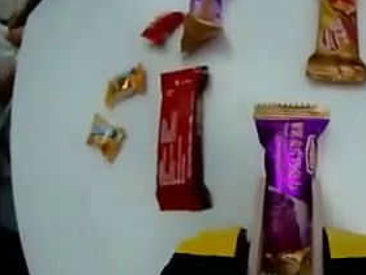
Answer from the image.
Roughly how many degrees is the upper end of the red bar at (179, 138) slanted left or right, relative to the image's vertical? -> right by 1 deg
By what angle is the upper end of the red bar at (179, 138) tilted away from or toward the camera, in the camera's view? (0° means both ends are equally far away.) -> away by 24 deg
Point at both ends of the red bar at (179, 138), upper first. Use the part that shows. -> (184, 65) and (180, 211)
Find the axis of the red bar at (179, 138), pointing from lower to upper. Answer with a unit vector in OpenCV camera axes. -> [0.03, -0.93, 0.38]
